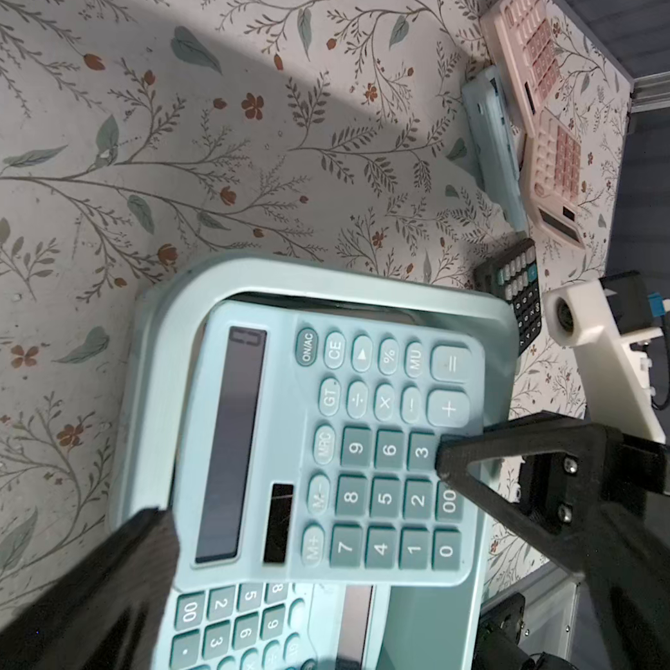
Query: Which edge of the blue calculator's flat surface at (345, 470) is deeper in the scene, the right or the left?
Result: The right edge
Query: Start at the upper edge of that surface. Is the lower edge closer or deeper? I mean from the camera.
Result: Deeper
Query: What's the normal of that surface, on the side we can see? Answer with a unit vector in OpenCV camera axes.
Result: (0.22, 0.08, -0.97)
